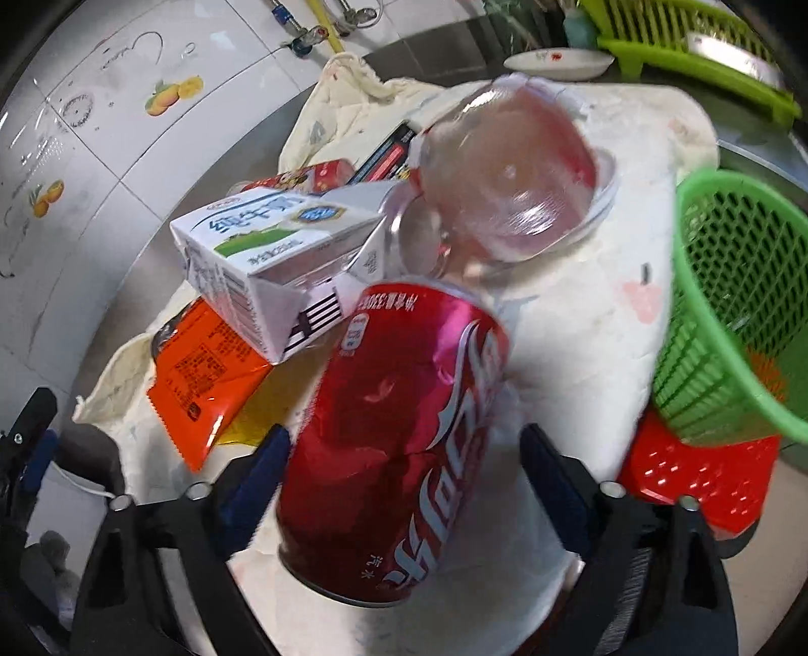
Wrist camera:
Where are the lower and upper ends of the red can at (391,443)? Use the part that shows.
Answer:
(332,597) and (447,284)
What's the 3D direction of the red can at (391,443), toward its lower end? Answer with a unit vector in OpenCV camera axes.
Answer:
[-0.33, 0.89, -0.31]
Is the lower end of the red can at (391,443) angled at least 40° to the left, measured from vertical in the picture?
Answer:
No.
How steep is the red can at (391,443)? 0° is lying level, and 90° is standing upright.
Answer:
3°.
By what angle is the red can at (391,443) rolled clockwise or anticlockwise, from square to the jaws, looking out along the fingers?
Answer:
Clockwise by 22°.
